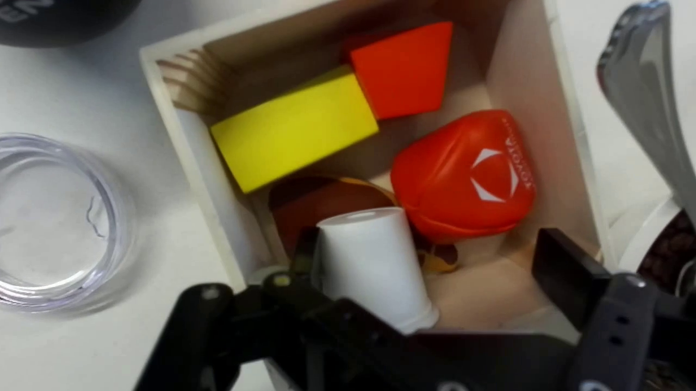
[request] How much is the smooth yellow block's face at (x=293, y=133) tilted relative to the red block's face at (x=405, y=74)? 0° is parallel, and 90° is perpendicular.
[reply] 8°
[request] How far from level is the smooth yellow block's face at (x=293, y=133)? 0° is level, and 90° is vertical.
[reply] 1°
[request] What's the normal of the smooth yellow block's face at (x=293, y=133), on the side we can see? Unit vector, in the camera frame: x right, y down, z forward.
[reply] x=0.08, y=0.15, z=-0.99
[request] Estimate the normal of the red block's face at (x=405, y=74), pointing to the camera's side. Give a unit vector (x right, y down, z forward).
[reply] x=0.13, y=0.28, z=-0.95
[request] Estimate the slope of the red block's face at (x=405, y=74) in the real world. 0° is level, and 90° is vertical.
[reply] 8°
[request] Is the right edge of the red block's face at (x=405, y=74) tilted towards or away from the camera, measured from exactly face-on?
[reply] Away from the camera
